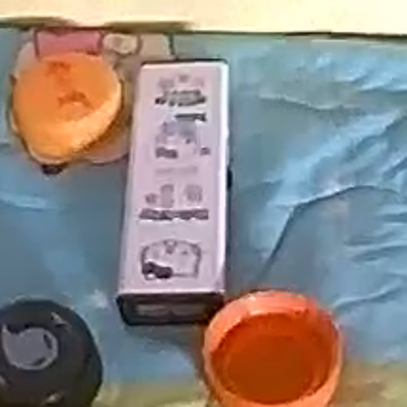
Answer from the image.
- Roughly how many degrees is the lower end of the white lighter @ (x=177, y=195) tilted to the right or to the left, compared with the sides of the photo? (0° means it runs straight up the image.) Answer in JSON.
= {"direction": "left", "degrees": 2}
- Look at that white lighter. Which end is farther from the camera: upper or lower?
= upper
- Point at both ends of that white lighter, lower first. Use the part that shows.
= (x=171, y=330) and (x=182, y=59)
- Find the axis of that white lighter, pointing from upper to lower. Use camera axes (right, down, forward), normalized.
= x=-0.01, y=0.78, z=-0.62
